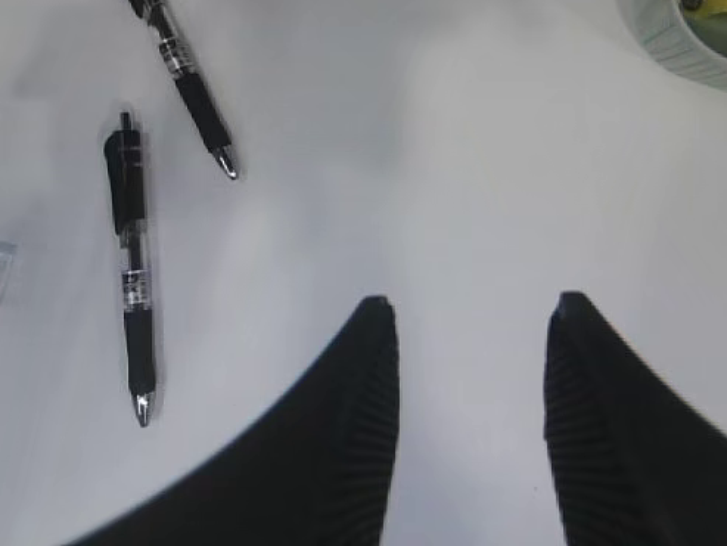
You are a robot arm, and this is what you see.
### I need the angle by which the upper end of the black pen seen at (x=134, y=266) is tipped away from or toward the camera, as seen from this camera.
toward the camera by 2°

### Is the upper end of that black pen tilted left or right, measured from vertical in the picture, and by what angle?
left by 4°

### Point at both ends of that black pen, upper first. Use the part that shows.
(x=122, y=112) and (x=146, y=425)

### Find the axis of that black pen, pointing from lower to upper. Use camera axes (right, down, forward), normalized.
[-0.11, -0.99, -0.08]

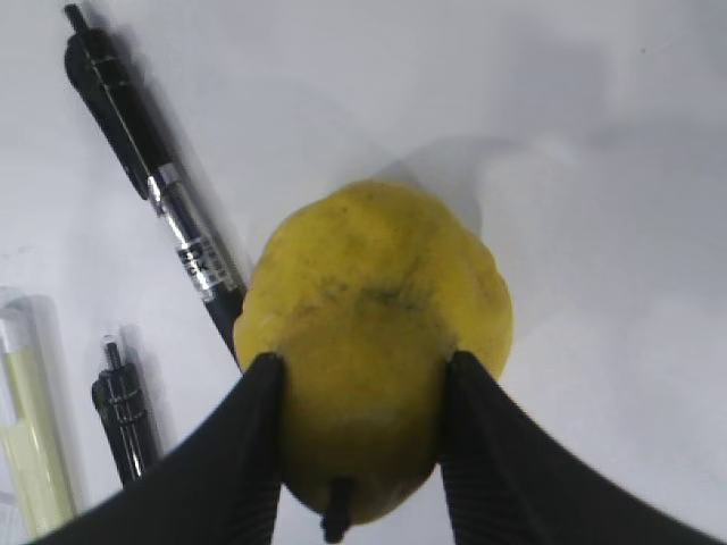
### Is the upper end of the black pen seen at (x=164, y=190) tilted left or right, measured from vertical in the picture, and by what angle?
left by 29°

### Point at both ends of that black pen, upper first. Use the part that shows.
(x=62, y=7) and (x=250, y=345)

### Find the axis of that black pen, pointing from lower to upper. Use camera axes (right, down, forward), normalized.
[-0.44, -0.88, -0.18]

